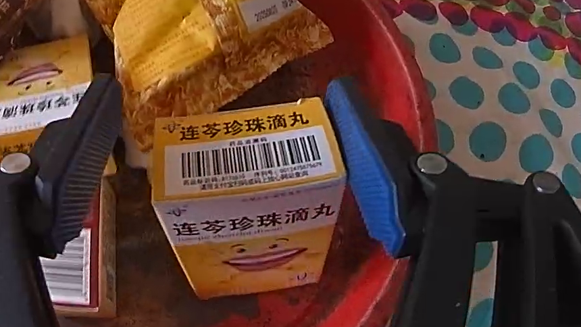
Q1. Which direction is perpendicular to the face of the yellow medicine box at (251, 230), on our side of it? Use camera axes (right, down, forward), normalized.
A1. [0.18, 0.82, -0.55]

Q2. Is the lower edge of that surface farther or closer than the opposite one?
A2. Farther

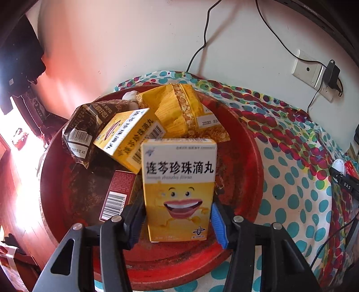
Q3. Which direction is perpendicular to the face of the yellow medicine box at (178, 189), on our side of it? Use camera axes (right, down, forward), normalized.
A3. [0.06, 0.10, -0.99]

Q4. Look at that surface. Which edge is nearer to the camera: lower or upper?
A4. Upper

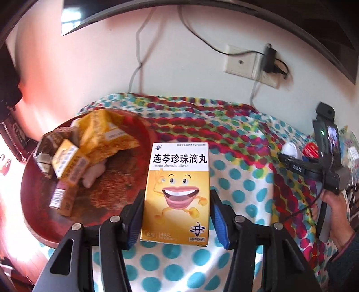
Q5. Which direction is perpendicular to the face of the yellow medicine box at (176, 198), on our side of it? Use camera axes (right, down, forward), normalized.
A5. [-0.11, -0.50, -0.86]

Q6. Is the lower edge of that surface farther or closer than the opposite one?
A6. Closer

